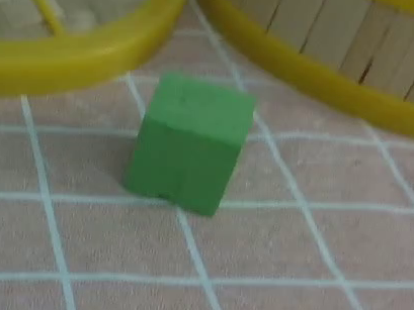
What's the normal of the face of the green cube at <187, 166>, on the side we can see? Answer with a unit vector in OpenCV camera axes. [-0.13, 0.52, -0.84]
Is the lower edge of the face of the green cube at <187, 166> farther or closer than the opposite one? Farther.
